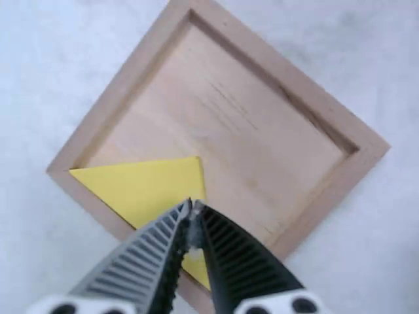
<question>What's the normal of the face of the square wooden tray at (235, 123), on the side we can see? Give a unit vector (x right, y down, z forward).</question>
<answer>[-0.07, 0.14, -0.99]</answer>
